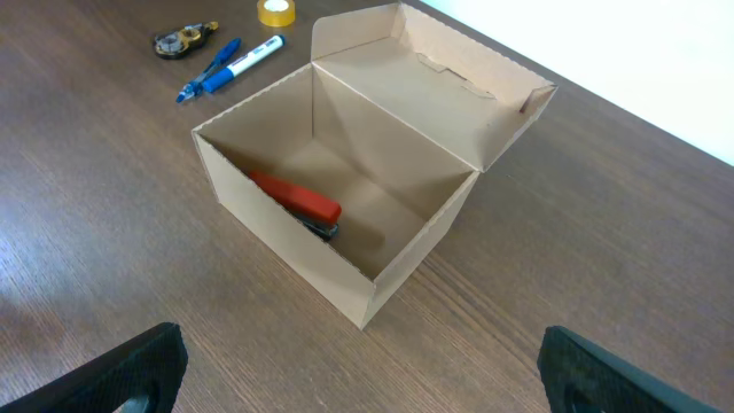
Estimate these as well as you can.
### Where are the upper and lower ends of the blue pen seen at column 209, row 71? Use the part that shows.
column 239, row 39 and column 179, row 103

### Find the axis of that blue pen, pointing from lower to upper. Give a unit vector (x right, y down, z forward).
x=0.31, y=-0.77, z=0.55

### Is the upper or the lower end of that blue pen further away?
upper

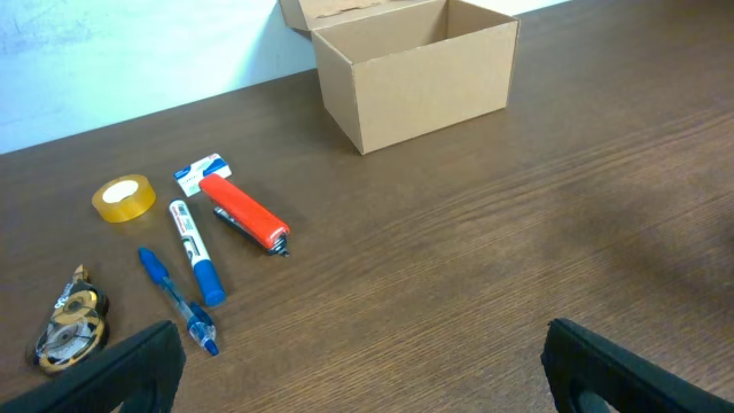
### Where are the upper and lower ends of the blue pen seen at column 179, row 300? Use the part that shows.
column 138, row 248 and column 219, row 352

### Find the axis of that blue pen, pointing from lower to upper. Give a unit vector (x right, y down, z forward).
x=-0.72, y=-0.43, z=0.55

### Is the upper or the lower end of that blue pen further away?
upper

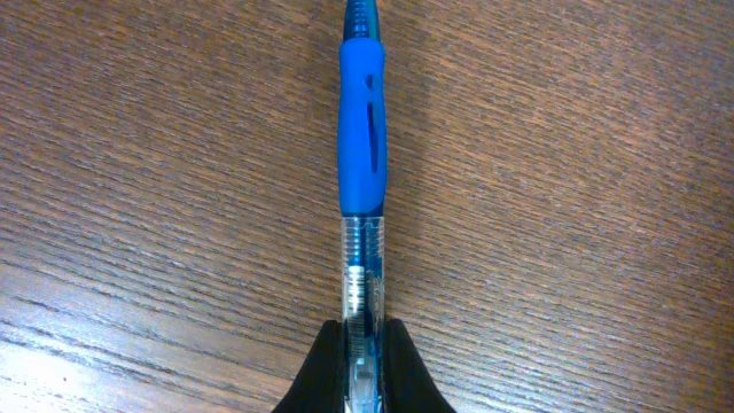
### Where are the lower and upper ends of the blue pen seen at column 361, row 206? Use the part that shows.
column 362, row 412 and column 360, row 0

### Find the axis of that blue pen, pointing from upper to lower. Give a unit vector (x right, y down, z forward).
x=0.00, y=1.00, z=0.01

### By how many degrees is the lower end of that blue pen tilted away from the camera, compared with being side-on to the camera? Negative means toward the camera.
1

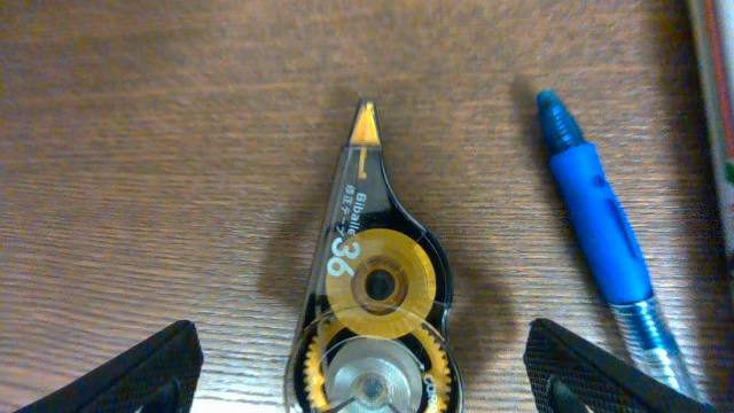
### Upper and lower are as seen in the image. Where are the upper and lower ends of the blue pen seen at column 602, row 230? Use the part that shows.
column 543, row 91 and column 674, row 400

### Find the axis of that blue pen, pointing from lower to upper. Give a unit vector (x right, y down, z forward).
x=-0.35, y=-0.93, z=0.08

